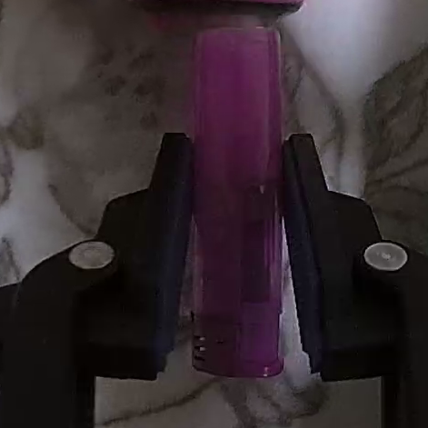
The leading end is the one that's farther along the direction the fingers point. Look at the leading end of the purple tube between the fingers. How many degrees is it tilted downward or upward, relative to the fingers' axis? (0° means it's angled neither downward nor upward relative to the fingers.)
upward by 68 degrees
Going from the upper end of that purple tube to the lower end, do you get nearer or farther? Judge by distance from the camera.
farther
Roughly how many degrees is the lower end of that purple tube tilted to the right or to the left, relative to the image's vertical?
to the right by 1 degree
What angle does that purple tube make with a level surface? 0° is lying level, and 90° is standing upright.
13 degrees
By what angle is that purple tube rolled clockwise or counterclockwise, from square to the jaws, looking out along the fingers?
counterclockwise by 1 degree
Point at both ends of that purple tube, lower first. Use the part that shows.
column 241, row 376 and column 236, row 27
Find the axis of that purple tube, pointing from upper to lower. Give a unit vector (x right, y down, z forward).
[0.02, 0.97, 0.25]
